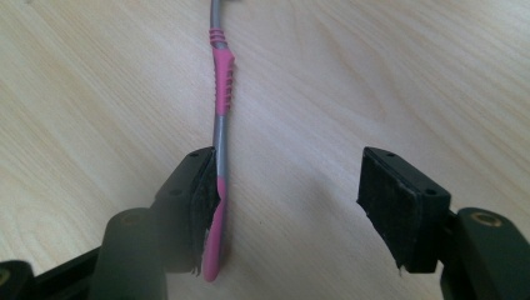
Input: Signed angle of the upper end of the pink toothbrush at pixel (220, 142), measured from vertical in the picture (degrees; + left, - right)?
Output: -1
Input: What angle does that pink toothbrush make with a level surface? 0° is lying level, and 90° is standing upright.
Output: 1 degree
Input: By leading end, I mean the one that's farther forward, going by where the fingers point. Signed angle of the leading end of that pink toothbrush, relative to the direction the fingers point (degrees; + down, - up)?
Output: -61
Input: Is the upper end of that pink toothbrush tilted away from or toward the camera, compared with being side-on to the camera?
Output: away from the camera
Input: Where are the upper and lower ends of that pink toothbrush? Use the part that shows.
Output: (223, 0) and (218, 281)
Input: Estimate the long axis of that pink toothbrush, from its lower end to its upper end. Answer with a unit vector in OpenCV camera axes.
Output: [-0.01, -0.98, 0.20]
